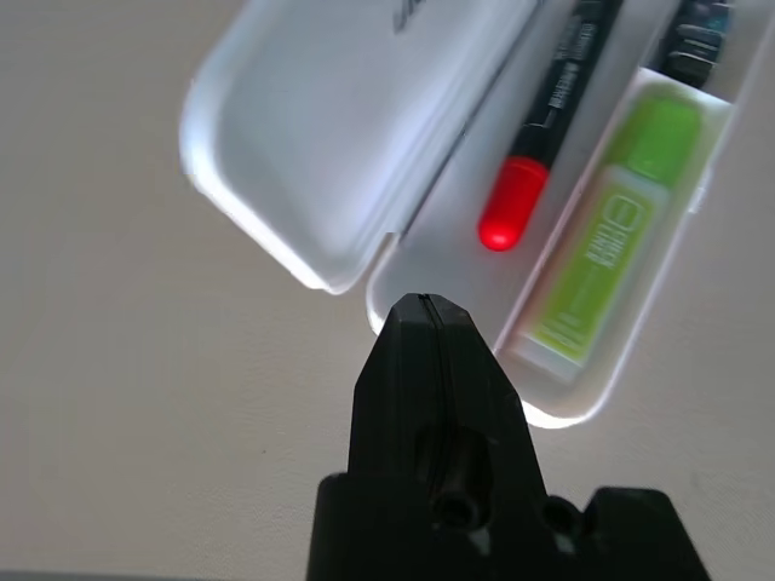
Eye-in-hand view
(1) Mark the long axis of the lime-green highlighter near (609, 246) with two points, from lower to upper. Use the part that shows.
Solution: (549, 374) and (677, 97)
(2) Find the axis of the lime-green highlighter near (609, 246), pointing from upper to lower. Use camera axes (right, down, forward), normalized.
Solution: x=-0.48, y=0.86, z=-0.18
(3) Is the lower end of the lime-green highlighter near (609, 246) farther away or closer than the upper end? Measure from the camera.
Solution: Closer.
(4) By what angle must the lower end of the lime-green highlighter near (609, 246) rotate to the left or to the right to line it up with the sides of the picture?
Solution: Turn it 25 degrees to the right.
